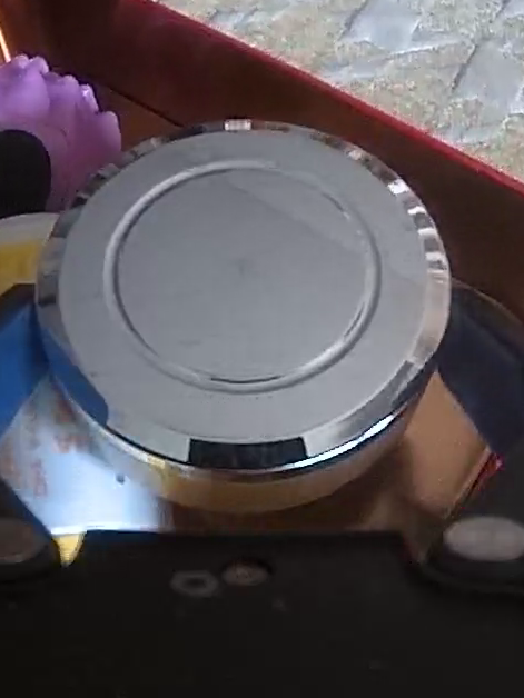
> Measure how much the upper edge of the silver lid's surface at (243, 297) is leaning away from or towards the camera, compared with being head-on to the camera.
away from the camera by 25°
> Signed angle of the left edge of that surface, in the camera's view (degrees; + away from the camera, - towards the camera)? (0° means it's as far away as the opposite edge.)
3
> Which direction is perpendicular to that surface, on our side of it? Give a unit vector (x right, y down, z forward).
x=-0.02, y=-0.36, z=-0.93
